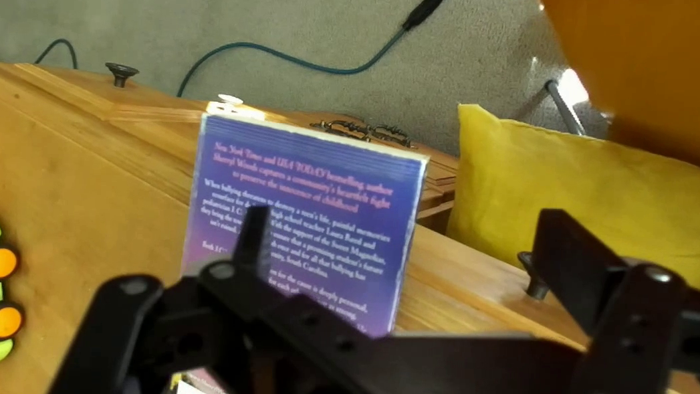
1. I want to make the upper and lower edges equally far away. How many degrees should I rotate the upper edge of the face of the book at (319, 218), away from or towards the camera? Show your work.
Normal (right, down, forward): x=-0.42, y=0.08, z=-0.90
Result: Turn it away from the camera by 8 deg
